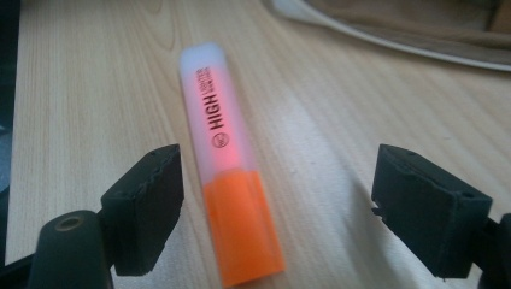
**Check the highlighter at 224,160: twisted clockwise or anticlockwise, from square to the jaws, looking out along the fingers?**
anticlockwise

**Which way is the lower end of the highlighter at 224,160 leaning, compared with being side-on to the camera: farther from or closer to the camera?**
closer

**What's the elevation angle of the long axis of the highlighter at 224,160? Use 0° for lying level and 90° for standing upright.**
3°

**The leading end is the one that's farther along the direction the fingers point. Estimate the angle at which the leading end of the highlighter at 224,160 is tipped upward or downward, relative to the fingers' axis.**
47° up

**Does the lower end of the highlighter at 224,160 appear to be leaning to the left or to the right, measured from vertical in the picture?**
right

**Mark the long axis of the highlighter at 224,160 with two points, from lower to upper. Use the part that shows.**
255,279 and 195,45

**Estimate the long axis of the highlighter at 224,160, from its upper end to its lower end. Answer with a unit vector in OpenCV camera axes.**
[0.28, 0.87, -0.40]

